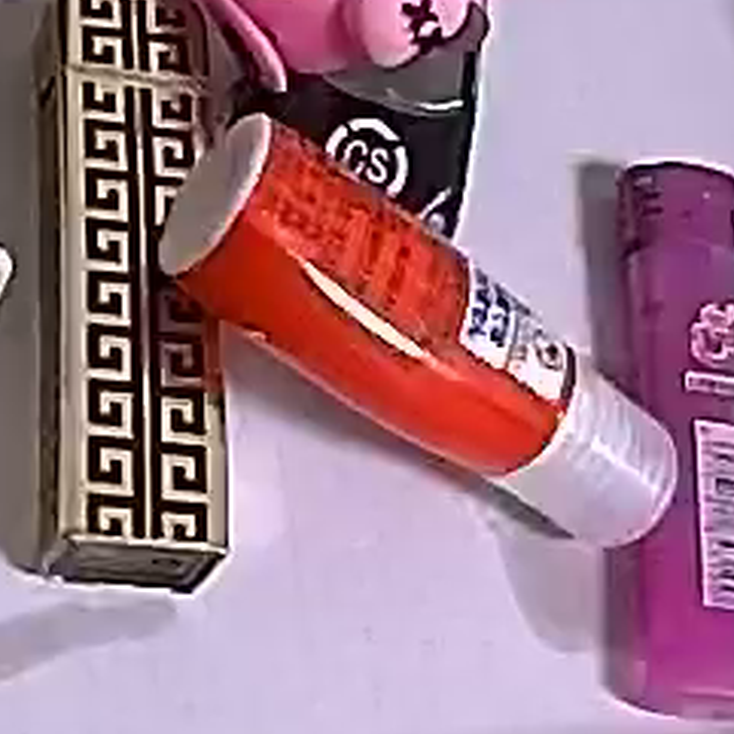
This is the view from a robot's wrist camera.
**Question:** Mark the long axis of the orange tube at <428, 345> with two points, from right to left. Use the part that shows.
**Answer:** <661, 519> and <190, 175>

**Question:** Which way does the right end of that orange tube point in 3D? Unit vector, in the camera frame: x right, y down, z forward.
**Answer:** x=0.74, y=0.51, z=0.44

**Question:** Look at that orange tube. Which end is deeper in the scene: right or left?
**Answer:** Right.

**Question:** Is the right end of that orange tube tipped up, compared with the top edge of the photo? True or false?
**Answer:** False.

